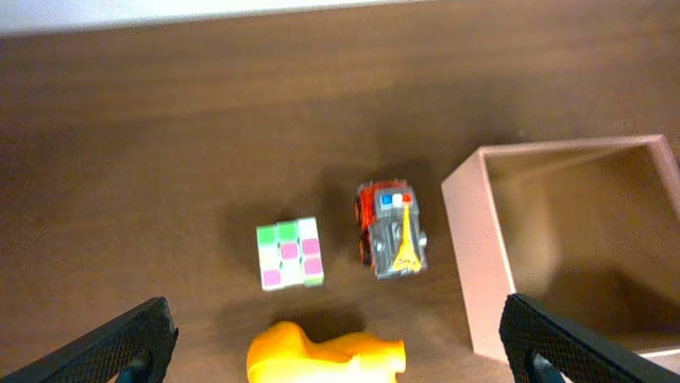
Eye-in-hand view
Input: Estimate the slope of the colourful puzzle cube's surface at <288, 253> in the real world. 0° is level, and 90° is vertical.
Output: 2°
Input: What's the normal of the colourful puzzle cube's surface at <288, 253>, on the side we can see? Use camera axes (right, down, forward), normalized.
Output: (0.05, -0.28, -0.96)
